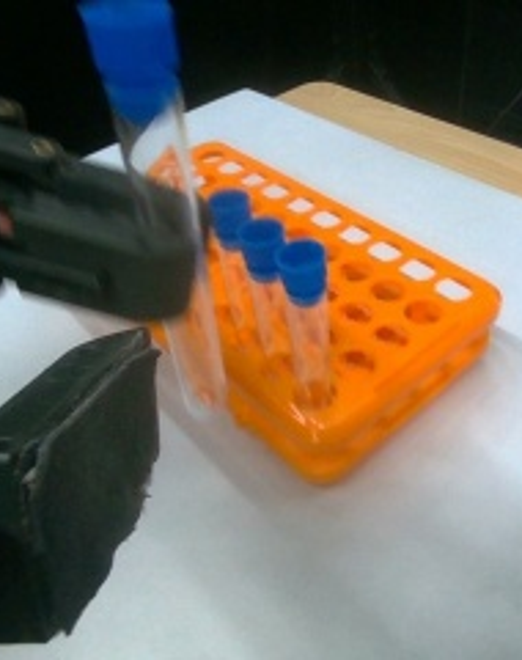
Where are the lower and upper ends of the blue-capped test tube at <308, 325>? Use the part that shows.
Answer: <317, 410> and <300, 240>
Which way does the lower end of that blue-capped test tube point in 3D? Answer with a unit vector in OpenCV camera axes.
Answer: x=0.12, y=0.68, z=0.72
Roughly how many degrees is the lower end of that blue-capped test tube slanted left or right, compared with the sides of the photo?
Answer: 5° right
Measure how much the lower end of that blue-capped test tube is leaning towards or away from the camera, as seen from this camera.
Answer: 48° away from the camera
